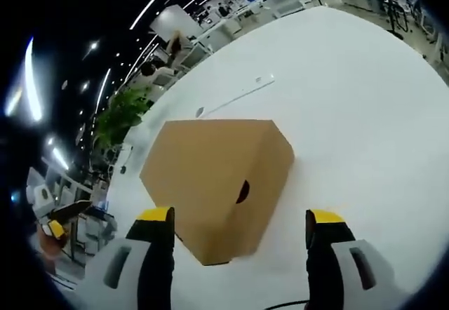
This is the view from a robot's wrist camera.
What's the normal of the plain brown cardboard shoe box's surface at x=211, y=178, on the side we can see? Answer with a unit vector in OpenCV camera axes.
x=-0.62, y=-0.45, z=-0.65
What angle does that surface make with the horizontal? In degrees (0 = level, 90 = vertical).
2 deg
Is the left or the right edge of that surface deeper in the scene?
Left
